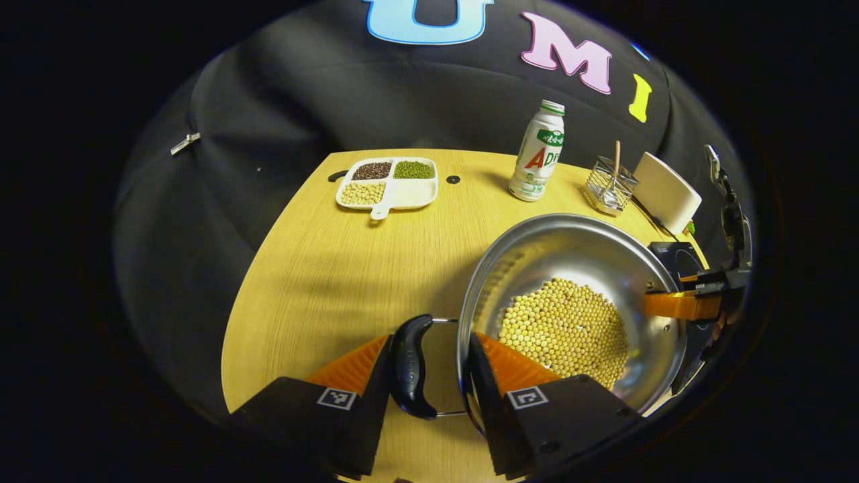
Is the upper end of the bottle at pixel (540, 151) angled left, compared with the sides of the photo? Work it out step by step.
Ends: upper (553, 102); lower (521, 199)
Result: Nope.

